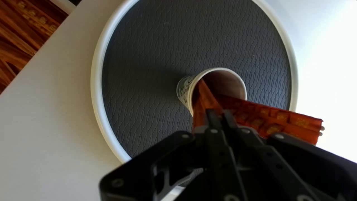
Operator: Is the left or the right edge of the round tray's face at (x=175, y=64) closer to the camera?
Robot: The left edge.
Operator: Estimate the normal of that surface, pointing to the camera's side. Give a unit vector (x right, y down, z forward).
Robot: (0.28, 0.00, -0.96)
